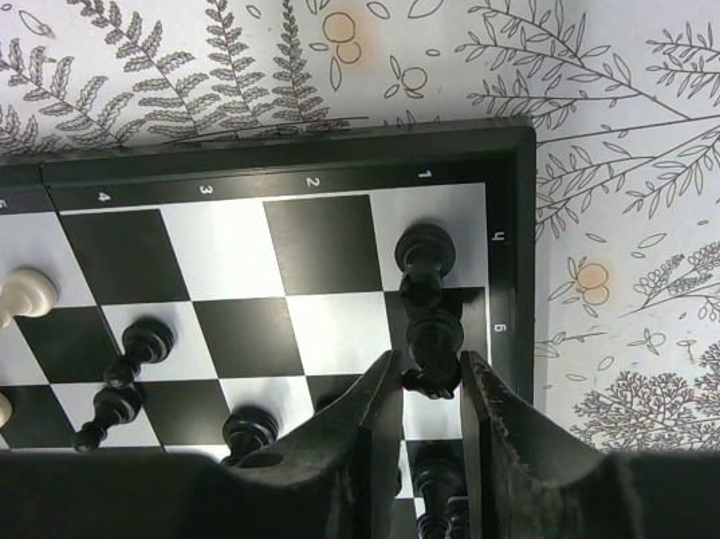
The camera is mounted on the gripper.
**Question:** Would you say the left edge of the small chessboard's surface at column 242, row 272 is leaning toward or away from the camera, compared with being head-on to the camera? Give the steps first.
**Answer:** Normal (right, down, forward): x=-0.17, y=0.44, z=-0.88
Result: Away.

